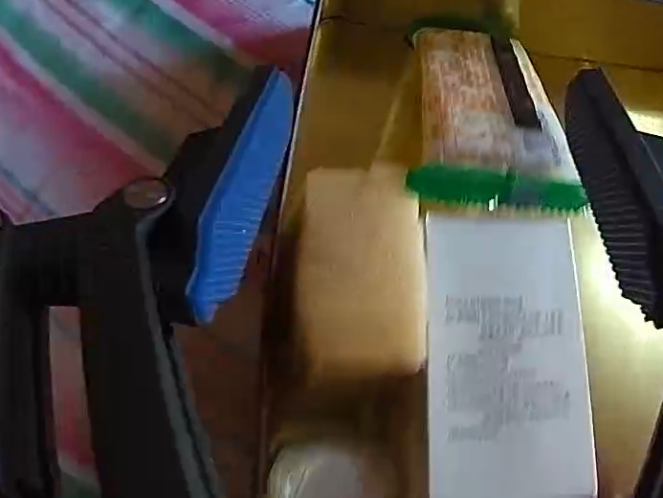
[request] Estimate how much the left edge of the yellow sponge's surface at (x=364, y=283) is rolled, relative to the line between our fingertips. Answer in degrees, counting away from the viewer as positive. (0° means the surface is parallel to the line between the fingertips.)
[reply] -18
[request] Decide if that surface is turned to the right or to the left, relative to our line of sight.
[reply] right
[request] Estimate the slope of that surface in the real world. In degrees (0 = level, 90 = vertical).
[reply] 6 deg
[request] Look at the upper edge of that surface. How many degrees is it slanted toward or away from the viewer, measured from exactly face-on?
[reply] 15 deg away
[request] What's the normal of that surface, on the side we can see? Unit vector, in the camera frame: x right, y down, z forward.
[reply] (0.20, -0.30, -0.93)
